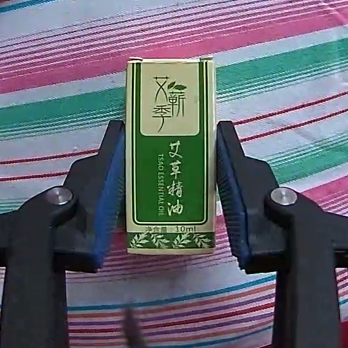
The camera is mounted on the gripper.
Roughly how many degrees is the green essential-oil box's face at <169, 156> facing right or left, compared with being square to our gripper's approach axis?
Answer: 1° right.
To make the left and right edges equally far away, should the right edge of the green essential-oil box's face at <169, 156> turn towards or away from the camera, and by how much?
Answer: Turn it 1° towards the camera.
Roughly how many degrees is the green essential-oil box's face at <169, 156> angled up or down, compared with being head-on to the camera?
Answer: 5° down.
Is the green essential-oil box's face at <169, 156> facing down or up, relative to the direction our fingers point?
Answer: Up.
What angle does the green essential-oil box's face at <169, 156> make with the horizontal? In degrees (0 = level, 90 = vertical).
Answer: 4°.
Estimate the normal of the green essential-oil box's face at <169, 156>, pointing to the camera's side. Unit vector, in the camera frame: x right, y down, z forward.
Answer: [0.04, 0.13, -0.99]
